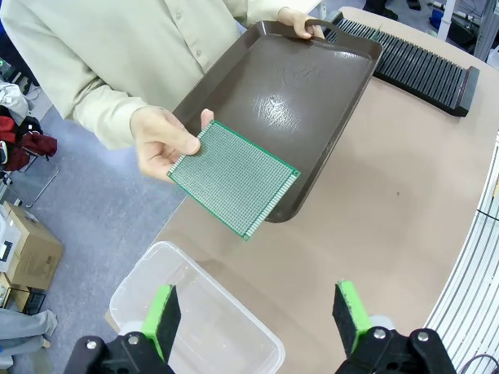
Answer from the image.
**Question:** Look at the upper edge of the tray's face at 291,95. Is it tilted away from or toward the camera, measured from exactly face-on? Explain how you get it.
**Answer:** Normal (right, down, forward): x=-0.31, y=-0.39, z=-0.87
Result: Away

